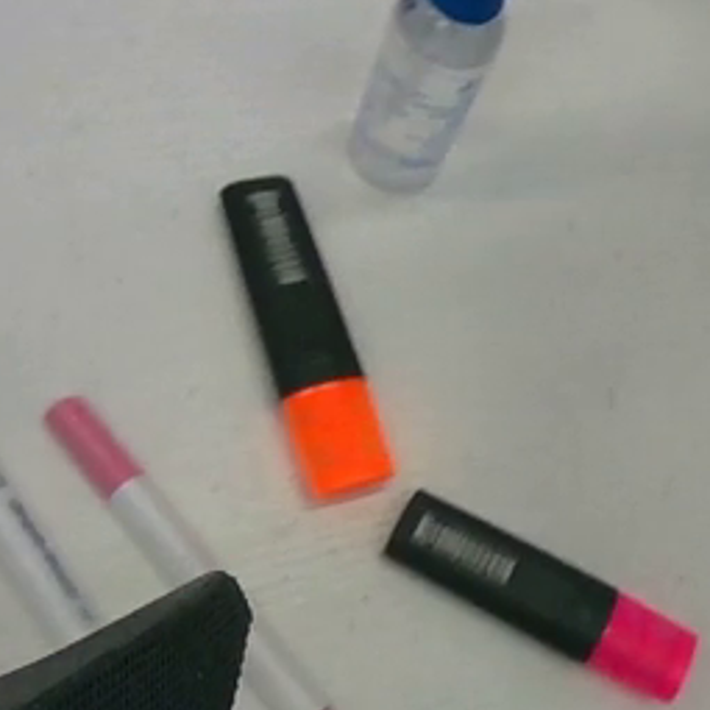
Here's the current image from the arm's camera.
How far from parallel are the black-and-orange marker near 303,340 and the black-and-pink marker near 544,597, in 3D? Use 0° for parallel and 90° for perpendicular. 43°
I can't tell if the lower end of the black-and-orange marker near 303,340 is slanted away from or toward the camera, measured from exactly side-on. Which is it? toward the camera
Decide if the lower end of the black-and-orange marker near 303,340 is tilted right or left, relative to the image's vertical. right
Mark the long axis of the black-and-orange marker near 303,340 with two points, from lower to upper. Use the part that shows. 354,493 and 249,179
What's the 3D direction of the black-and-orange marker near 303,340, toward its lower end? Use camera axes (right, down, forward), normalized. [0.30, 0.91, -0.30]
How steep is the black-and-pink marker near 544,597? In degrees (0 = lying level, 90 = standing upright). 3°
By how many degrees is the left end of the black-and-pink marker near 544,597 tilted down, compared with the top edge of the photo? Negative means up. -29
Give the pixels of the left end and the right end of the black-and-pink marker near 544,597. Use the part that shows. 400,517 and 687,676
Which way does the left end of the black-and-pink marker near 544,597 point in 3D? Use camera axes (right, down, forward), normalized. [-0.86, -0.50, 0.08]
